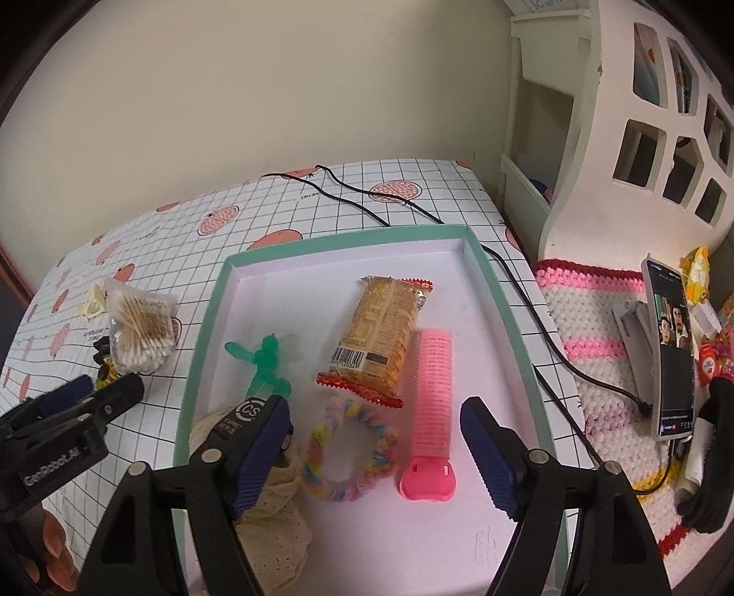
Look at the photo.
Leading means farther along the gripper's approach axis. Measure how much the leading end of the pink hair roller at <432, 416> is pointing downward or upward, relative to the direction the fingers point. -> 40 degrees upward.
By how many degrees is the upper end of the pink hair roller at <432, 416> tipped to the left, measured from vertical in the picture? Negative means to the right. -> -3
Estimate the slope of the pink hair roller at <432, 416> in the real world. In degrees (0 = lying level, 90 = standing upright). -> 1 degree.
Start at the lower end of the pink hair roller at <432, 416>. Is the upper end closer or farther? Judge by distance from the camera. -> Farther.
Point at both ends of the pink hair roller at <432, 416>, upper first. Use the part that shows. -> <435, 329> and <425, 501>
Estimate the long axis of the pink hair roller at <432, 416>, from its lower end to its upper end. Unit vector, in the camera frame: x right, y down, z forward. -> [0.15, -0.75, 0.64]
